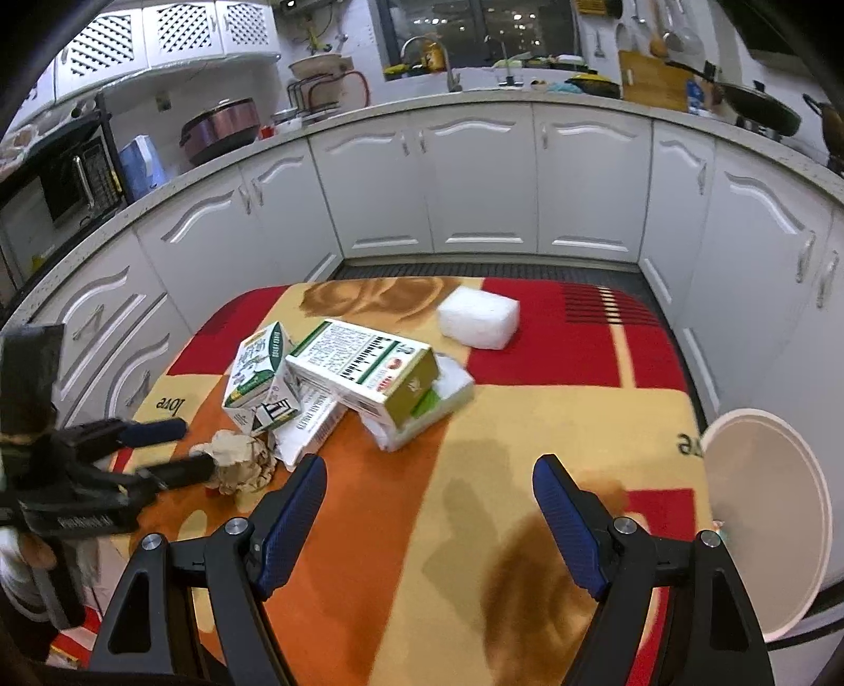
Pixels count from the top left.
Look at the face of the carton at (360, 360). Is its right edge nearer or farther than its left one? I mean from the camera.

nearer

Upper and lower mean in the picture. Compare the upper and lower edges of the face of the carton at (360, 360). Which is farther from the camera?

the upper edge

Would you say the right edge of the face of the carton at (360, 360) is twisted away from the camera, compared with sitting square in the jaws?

no

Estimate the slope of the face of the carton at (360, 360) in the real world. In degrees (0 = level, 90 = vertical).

4 degrees

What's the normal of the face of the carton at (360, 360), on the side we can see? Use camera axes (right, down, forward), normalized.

x=-0.24, y=-0.74, z=-0.63

